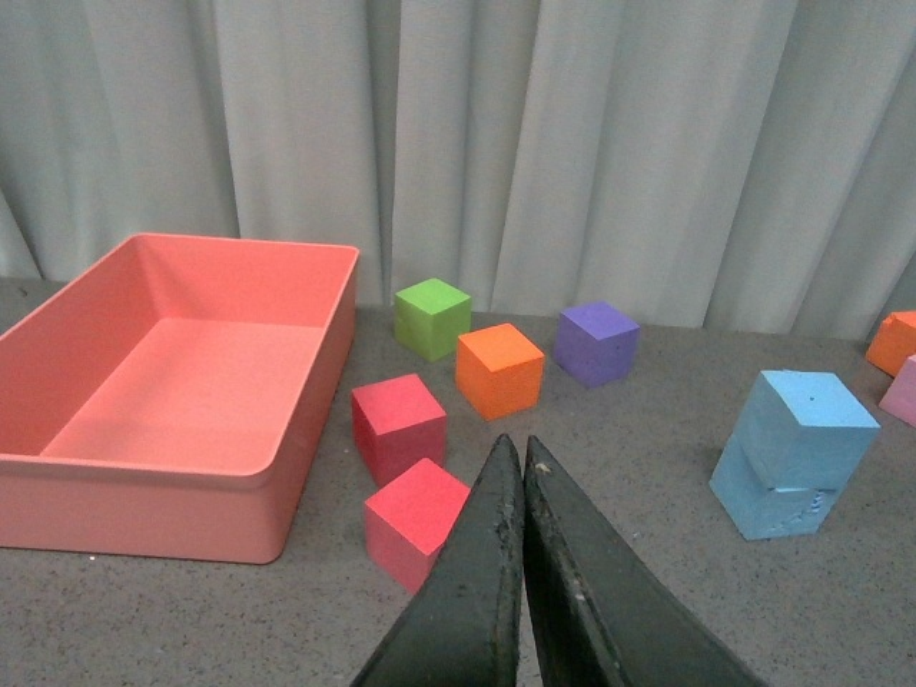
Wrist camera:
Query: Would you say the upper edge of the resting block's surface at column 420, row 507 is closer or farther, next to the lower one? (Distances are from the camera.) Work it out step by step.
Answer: Normal (right, down, forward): (0.05, -0.83, -0.56)
Result: Farther
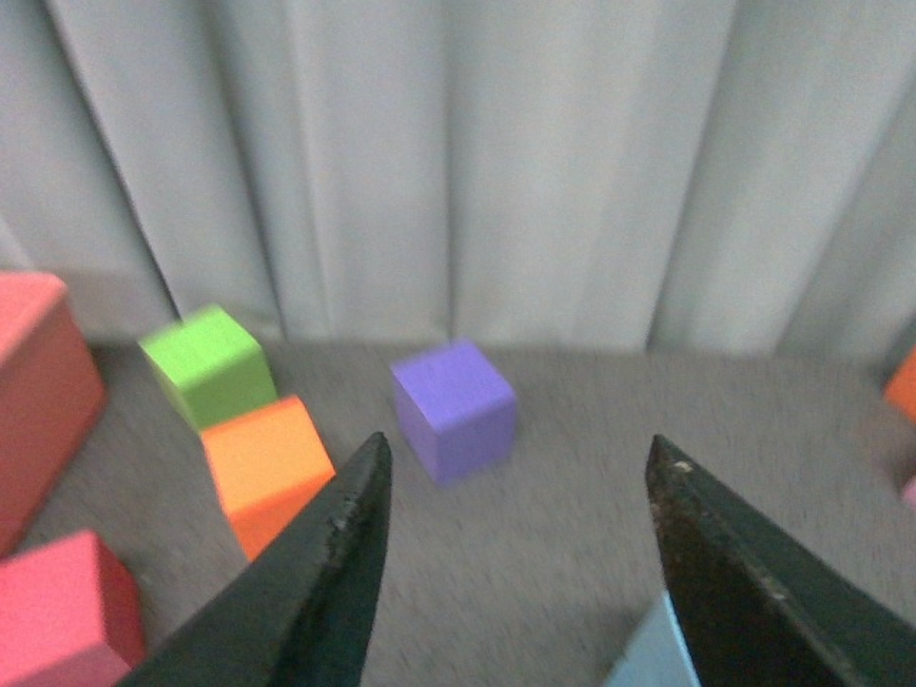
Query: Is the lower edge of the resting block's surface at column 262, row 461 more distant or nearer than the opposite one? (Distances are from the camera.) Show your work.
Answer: Normal (right, down, forward): (0.04, -0.75, -0.66)
Result: Nearer
